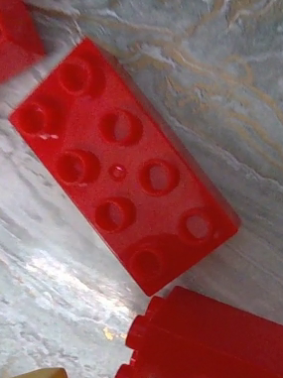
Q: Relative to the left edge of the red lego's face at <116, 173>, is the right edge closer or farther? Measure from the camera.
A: closer
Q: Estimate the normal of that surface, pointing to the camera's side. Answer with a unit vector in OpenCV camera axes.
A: [-0.30, 0.06, -0.95]
